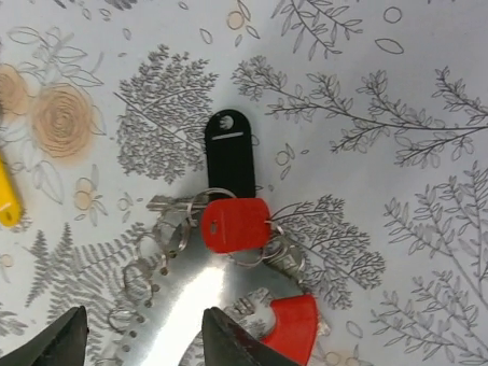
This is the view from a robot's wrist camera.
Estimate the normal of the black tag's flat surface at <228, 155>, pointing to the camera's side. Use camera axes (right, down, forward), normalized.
(-0.21, -0.06, -0.98)
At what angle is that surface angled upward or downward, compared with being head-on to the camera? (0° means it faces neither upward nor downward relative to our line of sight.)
7 deg upward
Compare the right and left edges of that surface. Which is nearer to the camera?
The right edge
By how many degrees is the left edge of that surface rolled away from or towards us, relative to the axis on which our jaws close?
24 deg away from us
